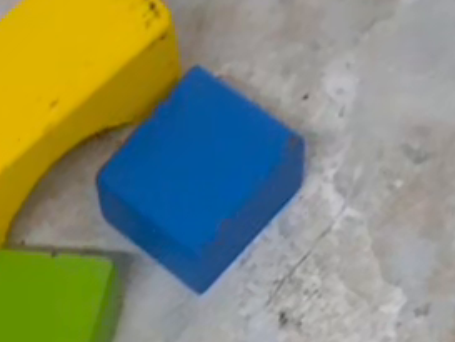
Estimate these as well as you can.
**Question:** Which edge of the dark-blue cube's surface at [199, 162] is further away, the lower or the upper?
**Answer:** upper

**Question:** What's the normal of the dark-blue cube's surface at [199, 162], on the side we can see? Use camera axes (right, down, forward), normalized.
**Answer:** (-0.04, -0.57, -0.82)

